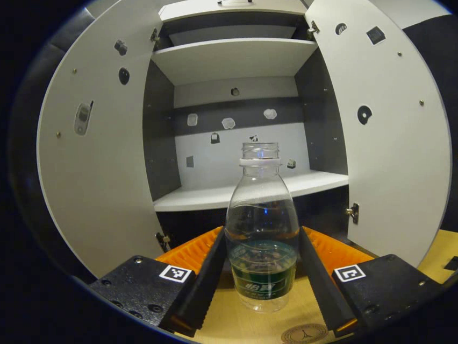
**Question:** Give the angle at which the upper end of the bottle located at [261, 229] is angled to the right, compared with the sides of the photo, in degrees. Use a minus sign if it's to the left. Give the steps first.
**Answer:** Ends: upper [261, 142]; lower [262, 312]
Result: 0

